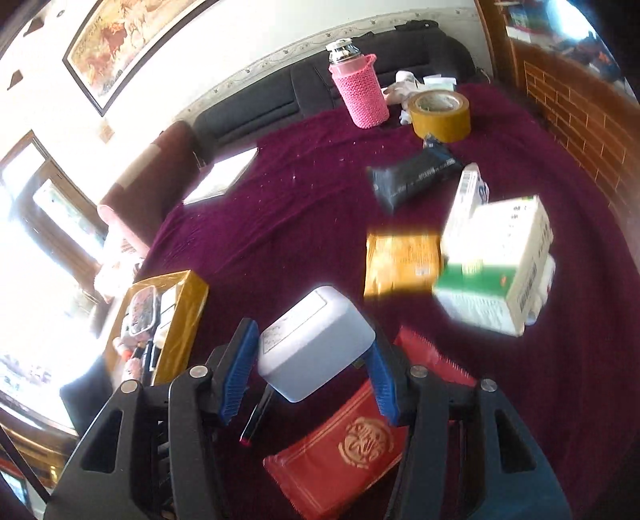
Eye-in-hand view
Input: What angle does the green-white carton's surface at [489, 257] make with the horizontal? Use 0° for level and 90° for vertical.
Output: 34 degrees.
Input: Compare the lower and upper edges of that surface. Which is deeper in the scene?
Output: The upper edge.
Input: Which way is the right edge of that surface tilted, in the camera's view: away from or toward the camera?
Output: Toward the camera.
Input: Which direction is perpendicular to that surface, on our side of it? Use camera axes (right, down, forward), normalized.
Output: [-0.70, -0.67, -0.24]
